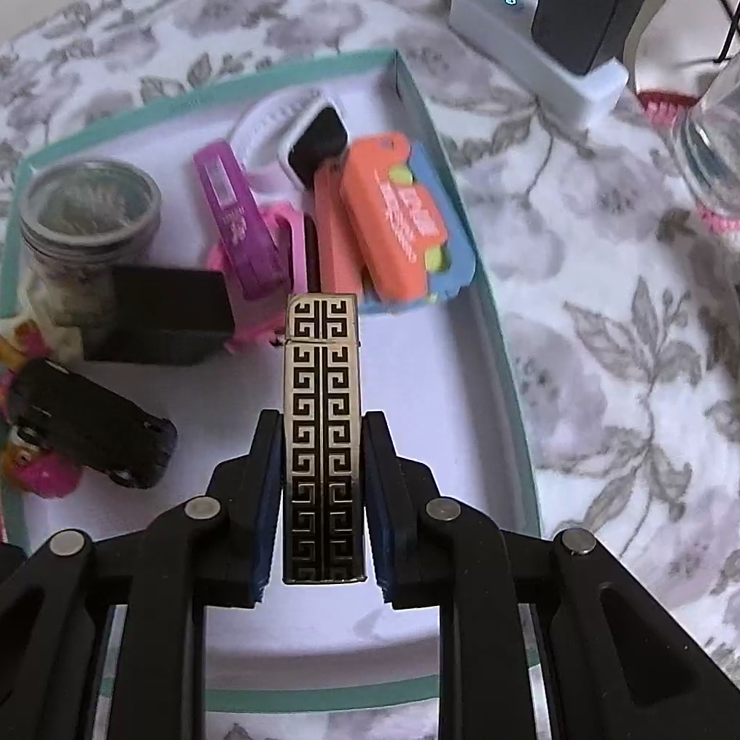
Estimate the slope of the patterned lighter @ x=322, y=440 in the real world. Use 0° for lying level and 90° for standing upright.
13 degrees
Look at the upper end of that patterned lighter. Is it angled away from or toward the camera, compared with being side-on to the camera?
away from the camera
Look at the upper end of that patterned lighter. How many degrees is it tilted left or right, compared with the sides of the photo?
0 degrees
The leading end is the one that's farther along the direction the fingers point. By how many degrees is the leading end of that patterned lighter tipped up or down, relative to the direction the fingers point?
up by 45 degrees
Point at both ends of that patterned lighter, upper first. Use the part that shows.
x=321, y=294 and x=322, y=584
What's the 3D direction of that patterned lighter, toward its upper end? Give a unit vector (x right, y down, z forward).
x=-0.05, y=-0.93, z=0.37
